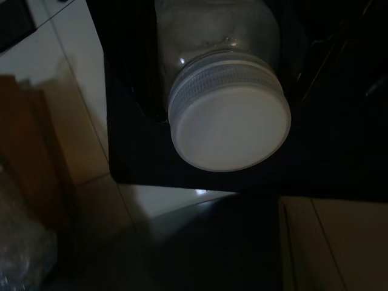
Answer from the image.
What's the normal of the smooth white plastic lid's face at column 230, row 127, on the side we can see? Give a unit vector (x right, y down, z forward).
x=0.06, y=0.66, z=-0.75

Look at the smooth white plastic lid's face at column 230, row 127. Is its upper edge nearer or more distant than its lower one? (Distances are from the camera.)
nearer

